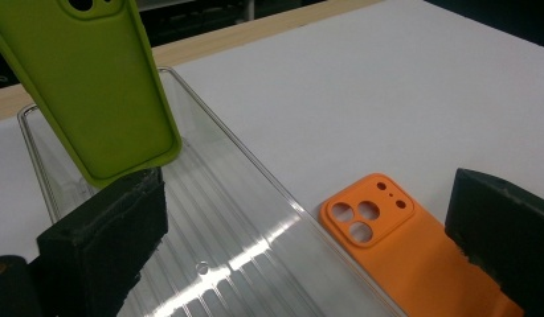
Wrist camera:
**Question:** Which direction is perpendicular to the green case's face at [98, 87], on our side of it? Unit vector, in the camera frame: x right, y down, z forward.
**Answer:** x=0.57, y=0.48, z=-0.67

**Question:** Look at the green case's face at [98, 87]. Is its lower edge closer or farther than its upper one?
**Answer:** Farther

